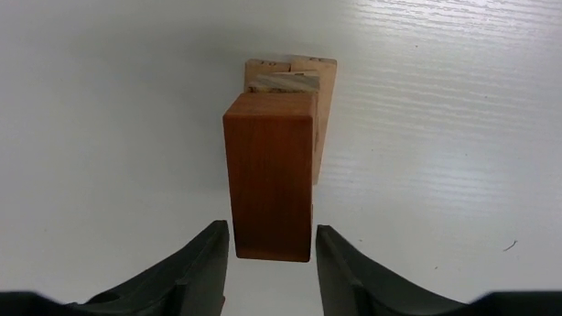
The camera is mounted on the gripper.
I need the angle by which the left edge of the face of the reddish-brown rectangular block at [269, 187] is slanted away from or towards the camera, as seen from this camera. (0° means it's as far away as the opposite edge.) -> 9 degrees away
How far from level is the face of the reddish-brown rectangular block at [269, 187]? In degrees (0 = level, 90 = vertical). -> 1 degree
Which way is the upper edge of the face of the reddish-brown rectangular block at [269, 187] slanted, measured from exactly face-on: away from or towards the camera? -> towards
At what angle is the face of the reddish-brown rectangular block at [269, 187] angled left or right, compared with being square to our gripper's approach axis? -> 8 degrees left
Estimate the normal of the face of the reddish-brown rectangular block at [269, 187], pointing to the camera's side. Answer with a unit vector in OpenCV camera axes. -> x=-0.10, y=0.40, z=-0.91
